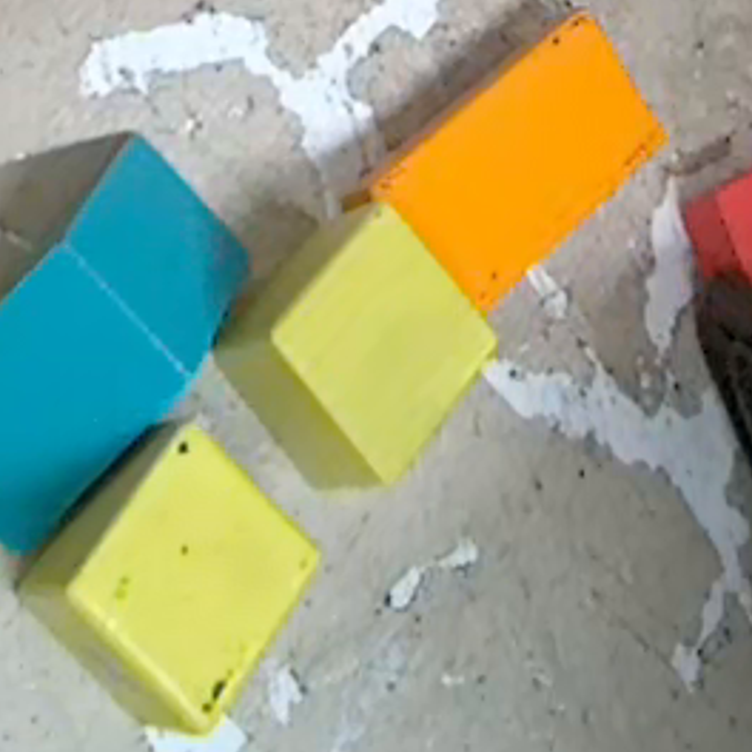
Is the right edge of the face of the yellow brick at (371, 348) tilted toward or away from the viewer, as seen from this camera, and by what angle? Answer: 23 degrees away from the viewer
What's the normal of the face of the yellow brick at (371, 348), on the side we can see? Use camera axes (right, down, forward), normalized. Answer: x=0.39, y=-0.07, z=-0.92
